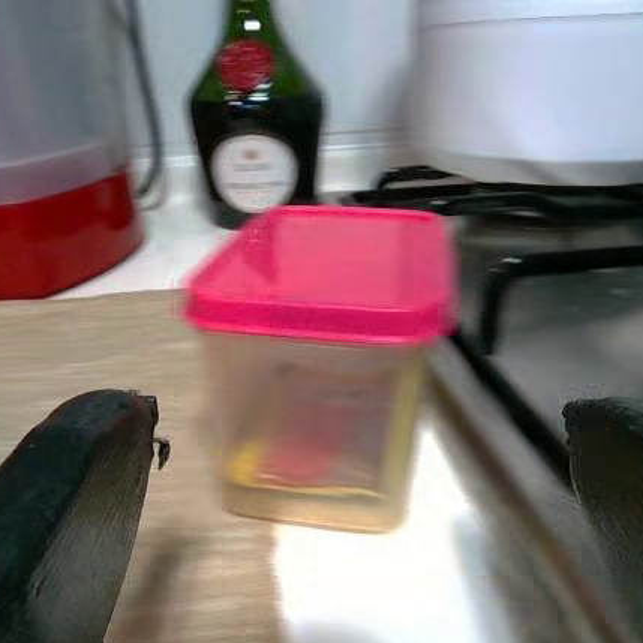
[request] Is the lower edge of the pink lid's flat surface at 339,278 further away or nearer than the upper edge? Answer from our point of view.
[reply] nearer
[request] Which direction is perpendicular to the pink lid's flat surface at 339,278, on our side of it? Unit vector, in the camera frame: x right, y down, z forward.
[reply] x=-0.01, y=-0.91, z=-0.42
